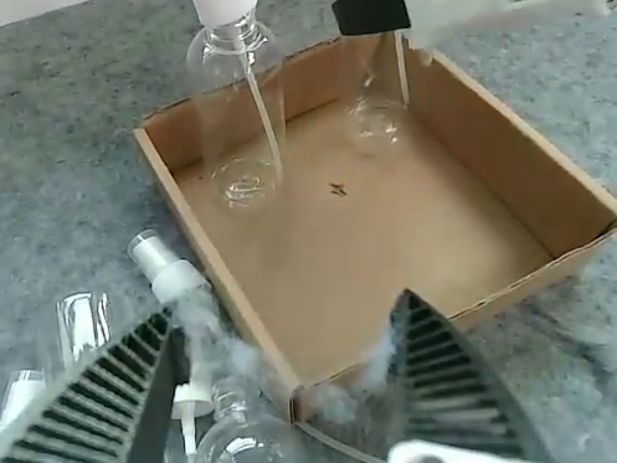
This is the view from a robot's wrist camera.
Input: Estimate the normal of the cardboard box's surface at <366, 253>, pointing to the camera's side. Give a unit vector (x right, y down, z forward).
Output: [0.04, -0.56, -0.83]
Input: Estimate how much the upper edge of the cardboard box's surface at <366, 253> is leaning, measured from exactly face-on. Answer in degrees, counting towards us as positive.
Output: -32
